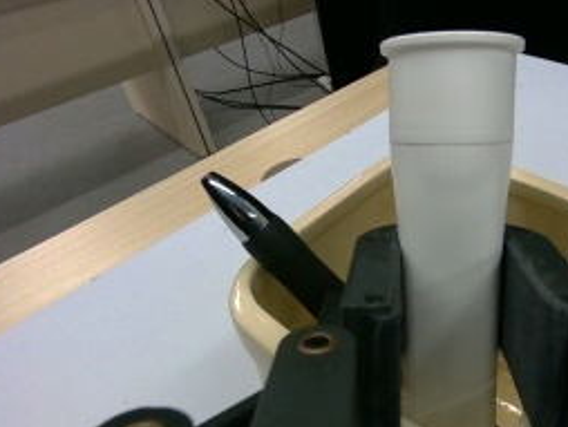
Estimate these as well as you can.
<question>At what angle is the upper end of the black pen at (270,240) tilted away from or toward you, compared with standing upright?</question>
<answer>Away from me by 25 degrees</answer>
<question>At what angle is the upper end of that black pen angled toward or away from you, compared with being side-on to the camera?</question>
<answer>Toward me by 13 degrees</answer>
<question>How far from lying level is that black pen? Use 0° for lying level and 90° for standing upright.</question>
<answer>56 degrees</answer>
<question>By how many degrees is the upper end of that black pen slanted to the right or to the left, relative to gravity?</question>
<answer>To the left by 26 degrees</answer>
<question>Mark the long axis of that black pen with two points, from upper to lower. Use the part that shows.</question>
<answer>(205,174) and (331,303)</answer>
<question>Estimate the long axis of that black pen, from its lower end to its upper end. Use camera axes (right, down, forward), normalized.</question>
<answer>[-0.66, -0.73, -0.20]</answer>
